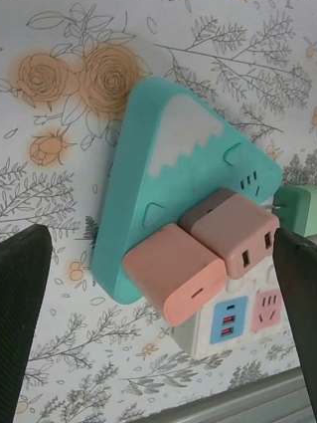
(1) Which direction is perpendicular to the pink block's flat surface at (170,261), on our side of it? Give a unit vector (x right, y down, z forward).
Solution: [-0.26, -0.64, -0.72]
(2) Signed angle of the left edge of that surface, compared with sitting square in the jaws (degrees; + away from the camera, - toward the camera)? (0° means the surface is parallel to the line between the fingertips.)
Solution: 14
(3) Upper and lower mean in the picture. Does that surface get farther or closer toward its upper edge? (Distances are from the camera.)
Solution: Farther
